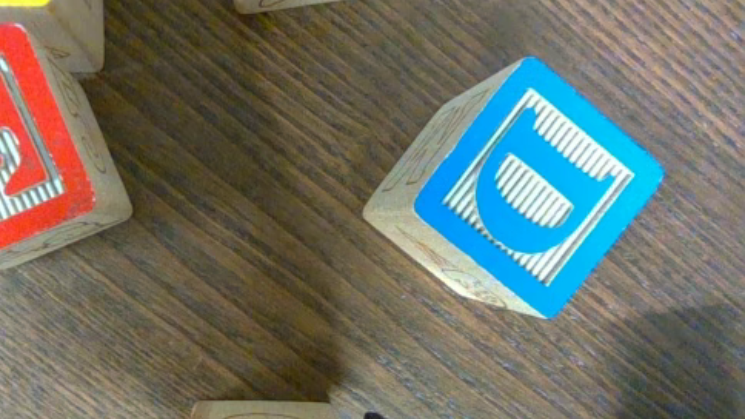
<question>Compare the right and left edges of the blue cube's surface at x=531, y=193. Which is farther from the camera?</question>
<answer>The right edge</answer>
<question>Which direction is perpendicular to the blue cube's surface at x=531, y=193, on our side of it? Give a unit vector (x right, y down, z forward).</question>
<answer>x=0.24, y=-0.05, z=-0.97</answer>
